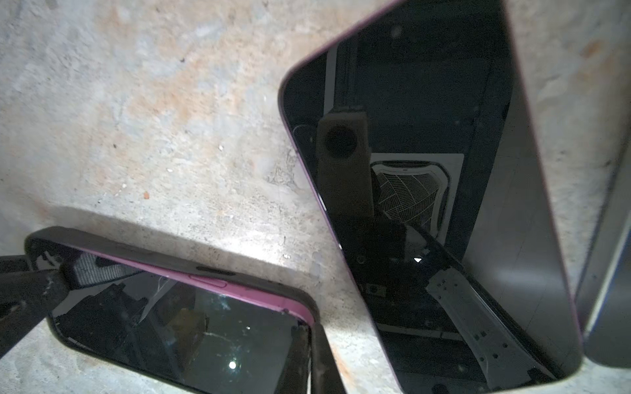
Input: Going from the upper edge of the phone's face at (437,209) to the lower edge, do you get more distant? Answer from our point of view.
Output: Yep.
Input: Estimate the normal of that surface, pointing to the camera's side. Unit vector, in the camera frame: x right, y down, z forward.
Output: [-0.10, 0.22, -0.97]
